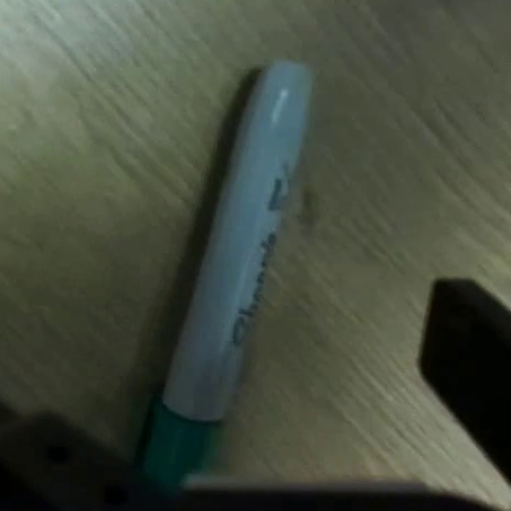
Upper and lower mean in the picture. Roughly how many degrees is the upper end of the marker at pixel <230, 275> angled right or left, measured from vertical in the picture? 16° right.
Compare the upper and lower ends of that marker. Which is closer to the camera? Upper.
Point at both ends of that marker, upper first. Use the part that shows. <293, 62> and <167, 487>
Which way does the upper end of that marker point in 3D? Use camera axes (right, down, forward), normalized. (0.28, -0.95, -0.15)
